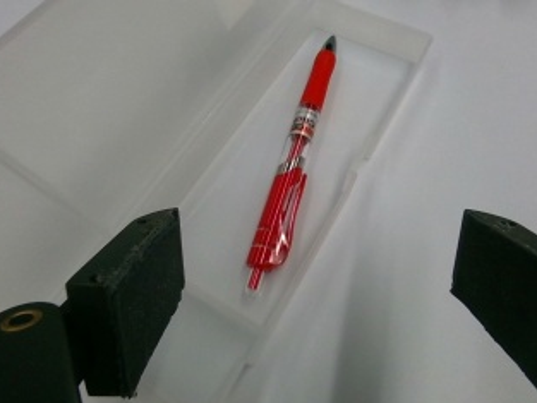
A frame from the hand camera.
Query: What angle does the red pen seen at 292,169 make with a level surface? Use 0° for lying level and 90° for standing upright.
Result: 1°.
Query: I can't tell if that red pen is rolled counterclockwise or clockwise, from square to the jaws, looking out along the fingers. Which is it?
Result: Clockwise.
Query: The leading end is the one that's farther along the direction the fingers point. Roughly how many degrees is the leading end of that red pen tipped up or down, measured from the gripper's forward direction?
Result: 49° up.
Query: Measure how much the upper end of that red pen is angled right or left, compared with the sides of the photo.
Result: 16° right.
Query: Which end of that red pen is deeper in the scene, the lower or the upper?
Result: Upper.
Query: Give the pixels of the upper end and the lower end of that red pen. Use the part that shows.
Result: 329,35 and 257,294
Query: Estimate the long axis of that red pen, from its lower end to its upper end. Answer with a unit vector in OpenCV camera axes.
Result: x=0.26, y=-0.88, z=0.39
